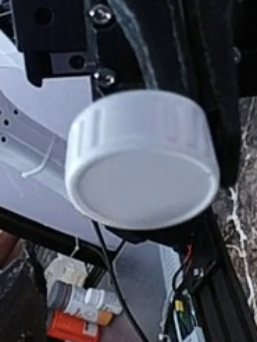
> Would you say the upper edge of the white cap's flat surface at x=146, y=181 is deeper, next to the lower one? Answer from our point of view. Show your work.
Normal (right, down, forward): (0.01, 0.77, -0.64)
Result: No.
